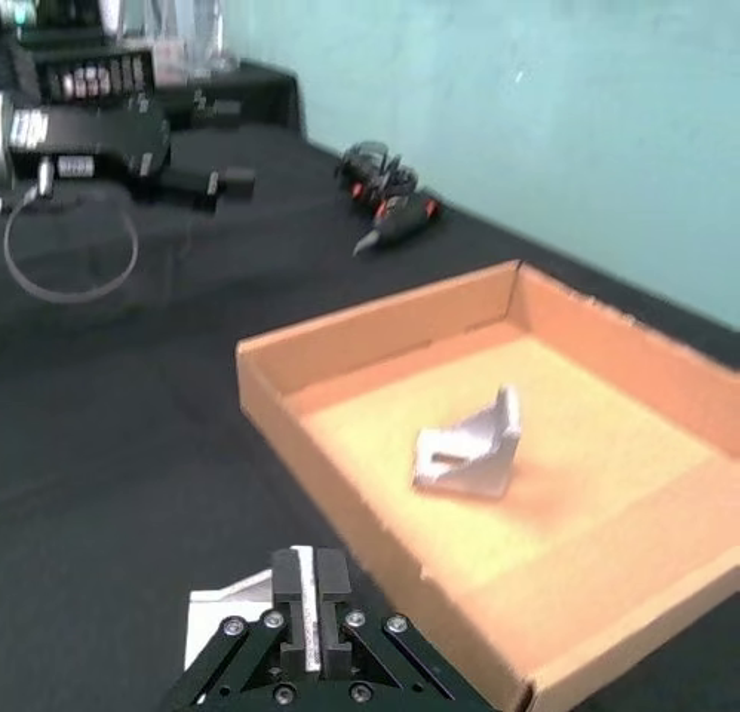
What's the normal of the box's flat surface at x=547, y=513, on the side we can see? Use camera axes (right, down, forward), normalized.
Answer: [0.10, -0.82, -0.56]
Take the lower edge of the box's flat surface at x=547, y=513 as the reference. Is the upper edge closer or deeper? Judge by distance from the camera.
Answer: Deeper
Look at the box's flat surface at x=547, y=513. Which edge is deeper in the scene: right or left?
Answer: The right edge
